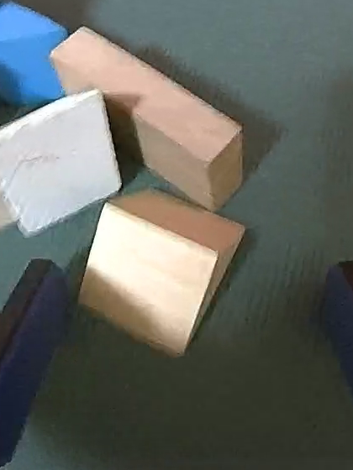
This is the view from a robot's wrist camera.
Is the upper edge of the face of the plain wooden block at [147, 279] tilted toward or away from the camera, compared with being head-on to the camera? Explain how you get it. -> Normal (right, down, forward): x=-0.33, y=0.22, z=-0.92
Result: toward
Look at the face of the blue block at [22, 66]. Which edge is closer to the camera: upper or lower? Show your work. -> Normal (right, down, forward): x=0.07, y=0.88, z=-0.48
Result: upper
